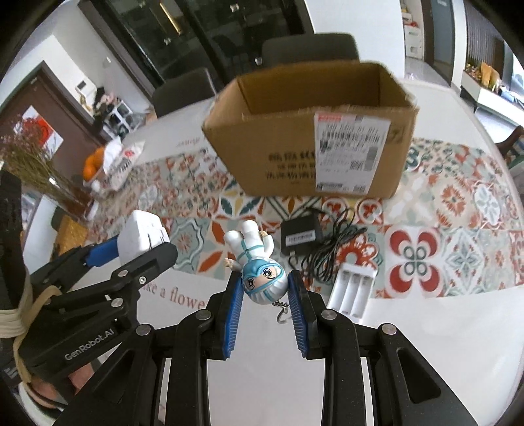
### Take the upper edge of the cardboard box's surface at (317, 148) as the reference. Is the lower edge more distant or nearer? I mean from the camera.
more distant

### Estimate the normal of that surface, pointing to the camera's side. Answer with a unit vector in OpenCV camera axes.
x=-0.20, y=0.88, z=-0.44

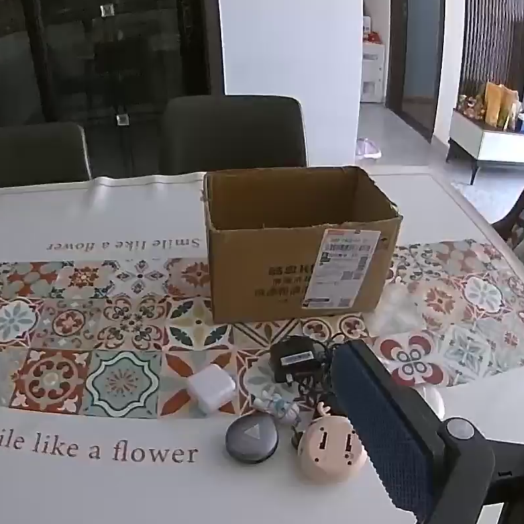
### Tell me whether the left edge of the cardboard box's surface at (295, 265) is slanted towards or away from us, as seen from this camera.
towards

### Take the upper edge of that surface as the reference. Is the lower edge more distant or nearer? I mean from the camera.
more distant

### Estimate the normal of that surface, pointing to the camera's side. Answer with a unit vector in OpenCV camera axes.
x=0.14, y=0.64, z=-0.76

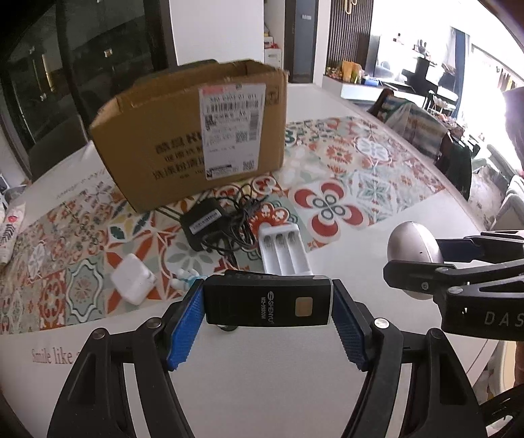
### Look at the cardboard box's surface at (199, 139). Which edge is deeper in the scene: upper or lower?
lower

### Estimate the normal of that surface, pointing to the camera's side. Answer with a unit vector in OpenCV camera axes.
x=0.36, y=0.74, z=-0.56

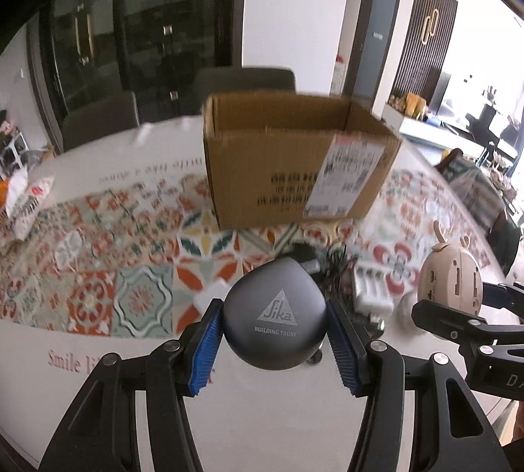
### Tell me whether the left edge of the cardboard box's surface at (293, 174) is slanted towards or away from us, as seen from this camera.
towards

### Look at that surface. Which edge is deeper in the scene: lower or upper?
lower

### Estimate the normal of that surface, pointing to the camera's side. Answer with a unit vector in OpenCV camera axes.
x=0.14, y=0.81, z=-0.57

